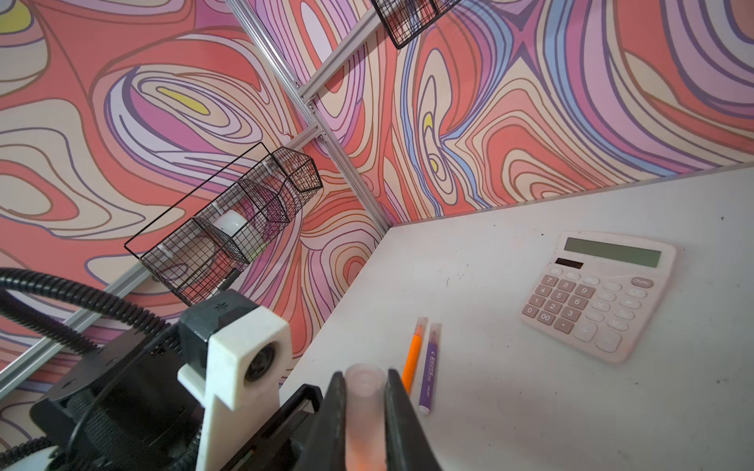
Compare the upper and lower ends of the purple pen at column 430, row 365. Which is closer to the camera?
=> the lower end
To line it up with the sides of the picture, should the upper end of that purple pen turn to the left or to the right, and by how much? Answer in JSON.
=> {"turn": "left", "degrees": 8}
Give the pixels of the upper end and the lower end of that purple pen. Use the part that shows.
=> column 436, row 323 and column 424, row 411
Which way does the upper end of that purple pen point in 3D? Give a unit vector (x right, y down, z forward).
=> x=0.28, y=-0.58, z=0.77
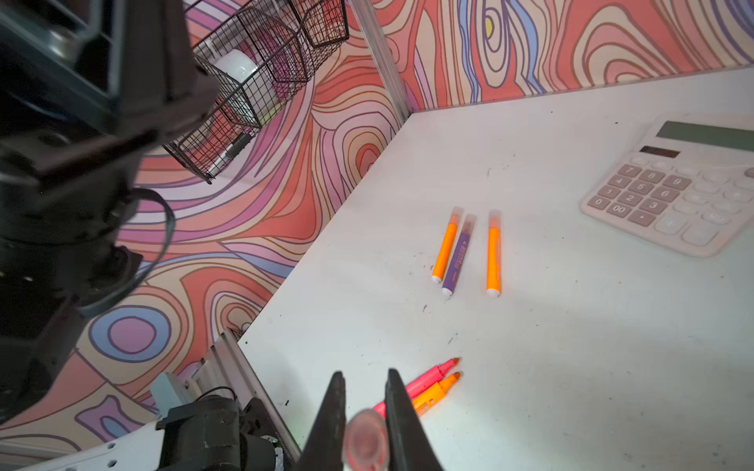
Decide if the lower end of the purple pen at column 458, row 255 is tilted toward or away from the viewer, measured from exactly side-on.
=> toward
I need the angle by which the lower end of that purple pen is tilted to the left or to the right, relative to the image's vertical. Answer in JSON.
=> {"direction": "left", "degrees": 18}
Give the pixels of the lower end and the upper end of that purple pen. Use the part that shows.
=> column 446, row 295 and column 471, row 214
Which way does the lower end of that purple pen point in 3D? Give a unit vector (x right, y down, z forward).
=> x=-0.42, y=0.75, z=-0.51
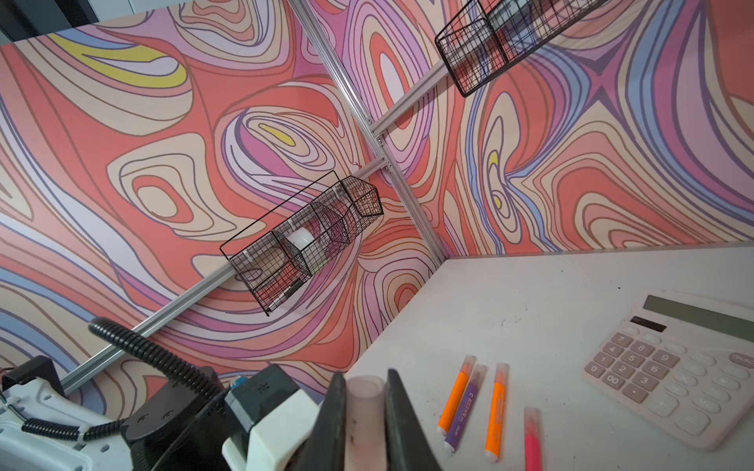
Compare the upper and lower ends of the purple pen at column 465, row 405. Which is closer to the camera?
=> the lower end
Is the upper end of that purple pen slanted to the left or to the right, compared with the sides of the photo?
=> right
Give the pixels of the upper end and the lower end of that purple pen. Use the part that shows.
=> column 482, row 364 and column 448, row 451
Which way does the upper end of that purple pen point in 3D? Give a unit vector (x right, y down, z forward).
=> x=0.57, y=-0.50, z=0.65
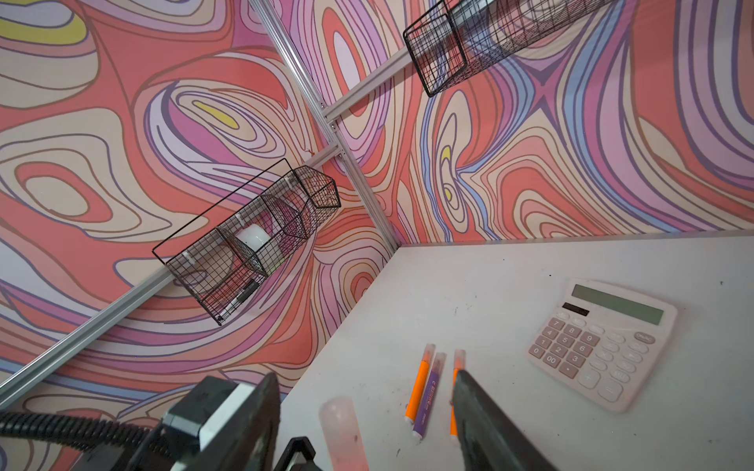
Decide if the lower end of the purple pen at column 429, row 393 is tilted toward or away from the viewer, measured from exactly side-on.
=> toward
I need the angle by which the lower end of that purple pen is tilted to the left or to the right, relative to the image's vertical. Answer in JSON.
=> {"direction": "left", "degrees": 16}
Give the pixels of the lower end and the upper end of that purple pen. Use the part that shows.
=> column 416, row 438 and column 441, row 352
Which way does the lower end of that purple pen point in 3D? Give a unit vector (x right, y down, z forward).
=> x=-0.43, y=0.55, z=-0.72
